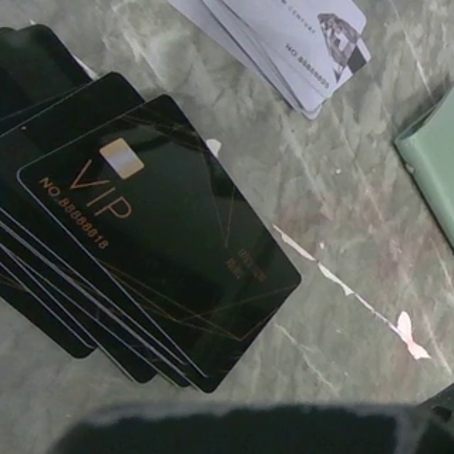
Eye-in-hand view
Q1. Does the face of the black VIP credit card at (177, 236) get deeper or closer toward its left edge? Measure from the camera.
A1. closer

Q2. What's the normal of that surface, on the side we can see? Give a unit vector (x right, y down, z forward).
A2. [0.58, -0.11, -0.81]

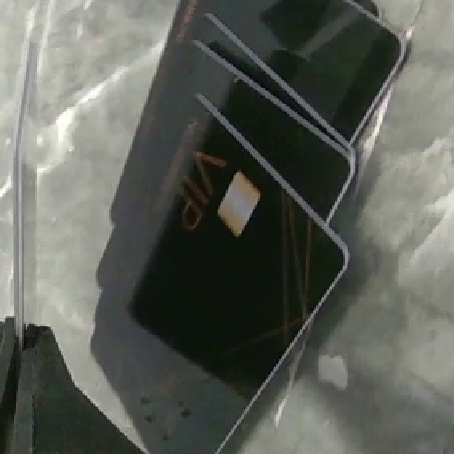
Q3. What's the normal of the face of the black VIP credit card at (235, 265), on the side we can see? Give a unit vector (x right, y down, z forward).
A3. [-0.76, 0.06, -0.64]

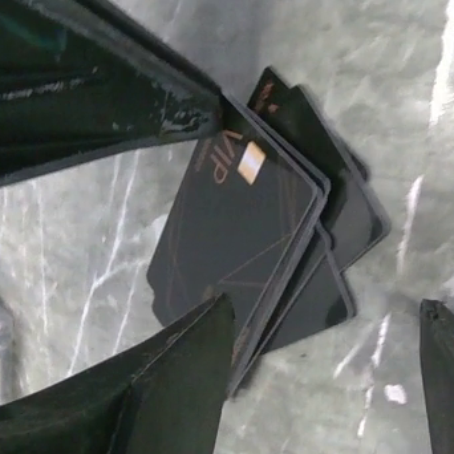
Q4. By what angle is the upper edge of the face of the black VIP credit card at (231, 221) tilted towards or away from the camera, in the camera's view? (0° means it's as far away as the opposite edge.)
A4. 7° towards

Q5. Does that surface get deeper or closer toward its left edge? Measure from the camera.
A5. deeper

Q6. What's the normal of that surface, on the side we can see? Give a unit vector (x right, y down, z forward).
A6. [-0.77, 0.09, -0.63]

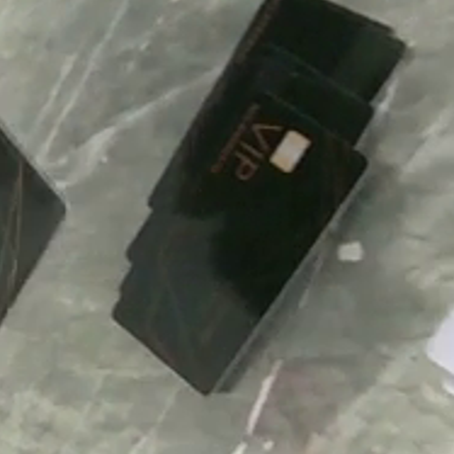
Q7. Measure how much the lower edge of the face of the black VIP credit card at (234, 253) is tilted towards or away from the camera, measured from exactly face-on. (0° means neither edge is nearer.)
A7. 17° towards

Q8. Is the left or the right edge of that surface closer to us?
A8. right

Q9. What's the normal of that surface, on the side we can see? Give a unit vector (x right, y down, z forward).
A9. [-0.61, -0.24, -0.75]

